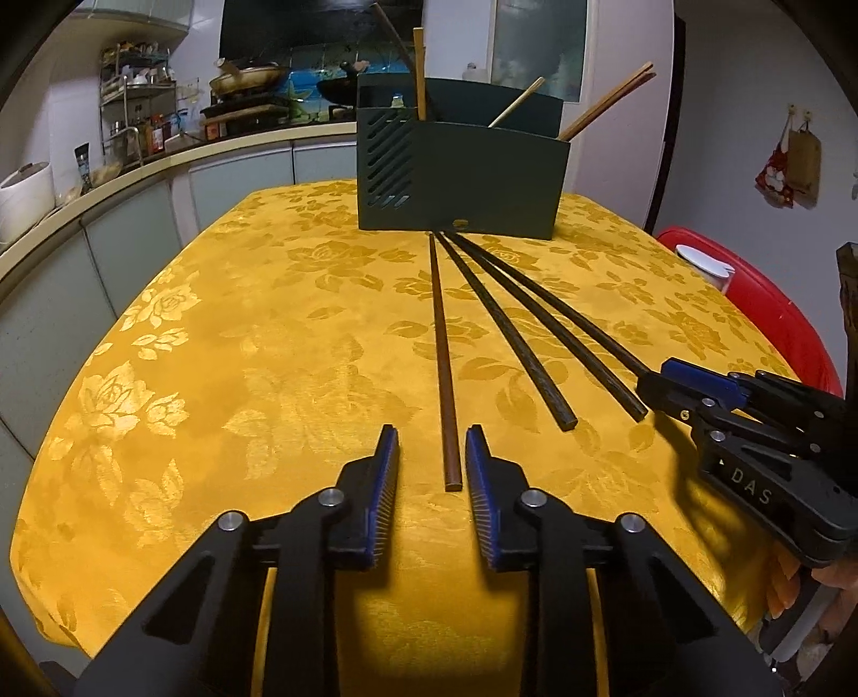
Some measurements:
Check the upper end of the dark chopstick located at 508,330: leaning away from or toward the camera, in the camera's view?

away

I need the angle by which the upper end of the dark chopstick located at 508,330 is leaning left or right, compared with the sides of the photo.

34 degrees left

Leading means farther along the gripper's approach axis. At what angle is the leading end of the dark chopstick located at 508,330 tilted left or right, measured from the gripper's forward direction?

14 degrees left

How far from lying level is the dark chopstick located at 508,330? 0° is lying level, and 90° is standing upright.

1 degree

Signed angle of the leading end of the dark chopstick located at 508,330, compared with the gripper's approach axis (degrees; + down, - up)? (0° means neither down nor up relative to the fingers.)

-26

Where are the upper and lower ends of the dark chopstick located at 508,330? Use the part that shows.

438,234 and 572,429

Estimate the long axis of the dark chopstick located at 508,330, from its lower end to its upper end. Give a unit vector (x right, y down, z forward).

x=-0.23, y=-0.62, z=0.75

